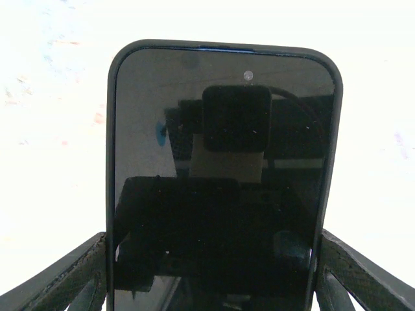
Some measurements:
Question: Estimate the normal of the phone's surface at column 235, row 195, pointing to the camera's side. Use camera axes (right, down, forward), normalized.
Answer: (-0.07, 0.09, -0.99)

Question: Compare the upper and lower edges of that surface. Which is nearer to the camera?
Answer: The upper edge

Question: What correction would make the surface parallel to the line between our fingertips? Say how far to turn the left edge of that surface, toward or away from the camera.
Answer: Turn it 4° toward the camera

